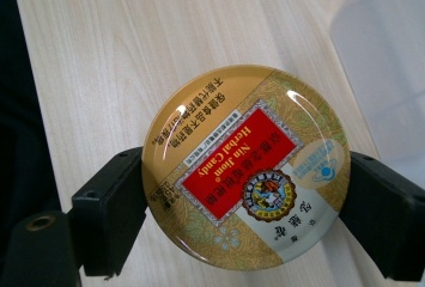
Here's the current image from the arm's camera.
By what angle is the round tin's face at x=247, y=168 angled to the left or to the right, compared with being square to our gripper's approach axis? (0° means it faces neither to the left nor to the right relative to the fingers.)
Left by 2°
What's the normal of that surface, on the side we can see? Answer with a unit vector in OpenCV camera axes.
(-0.03, 0.06, -1.00)
